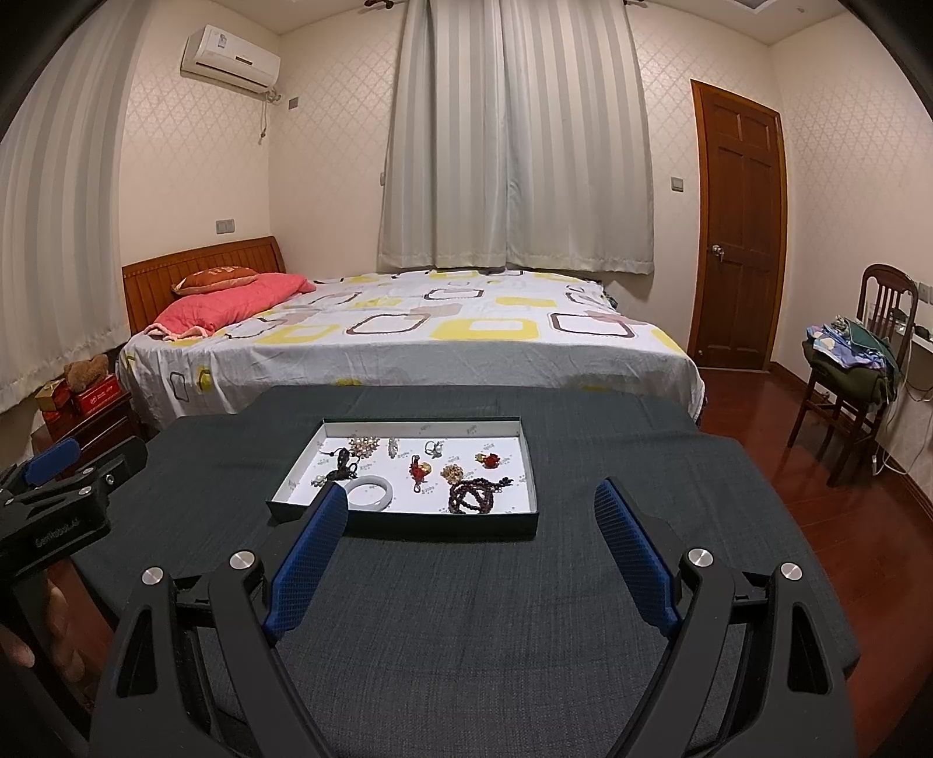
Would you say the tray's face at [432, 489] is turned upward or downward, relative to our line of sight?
up

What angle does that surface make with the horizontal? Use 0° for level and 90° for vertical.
0 degrees

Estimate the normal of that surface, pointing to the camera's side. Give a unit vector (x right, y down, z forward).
(-0.04, -0.91, -0.41)

